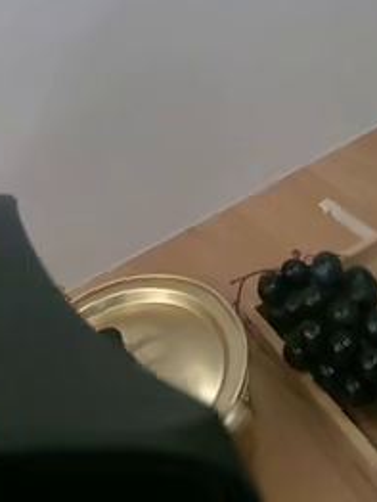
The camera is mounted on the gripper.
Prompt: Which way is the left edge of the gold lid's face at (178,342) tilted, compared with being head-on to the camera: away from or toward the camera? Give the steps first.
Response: Normal (right, down, forward): [-0.19, -0.80, -0.57]
Result: Away from the camera.

